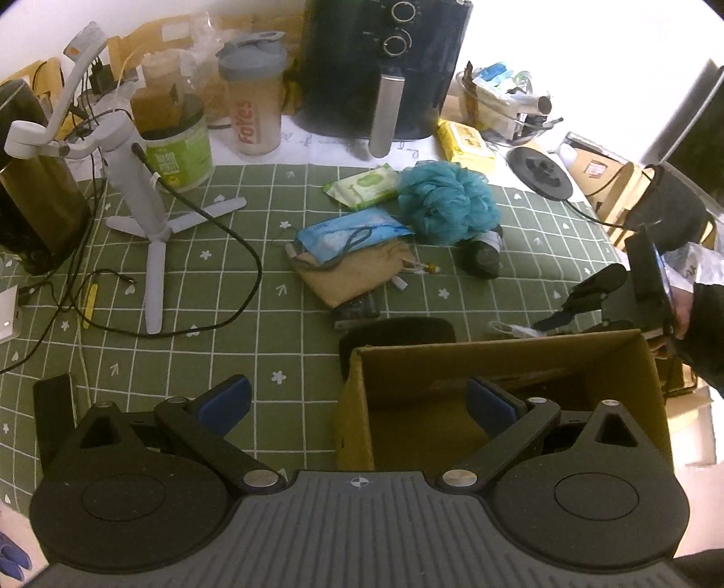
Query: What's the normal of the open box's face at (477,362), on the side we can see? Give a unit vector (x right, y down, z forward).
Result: x=0.07, y=0.84, z=-0.54
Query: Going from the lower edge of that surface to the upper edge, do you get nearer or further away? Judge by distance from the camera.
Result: Nearer
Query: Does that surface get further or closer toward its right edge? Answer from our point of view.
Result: Further
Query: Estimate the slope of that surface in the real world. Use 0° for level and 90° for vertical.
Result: 85 degrees
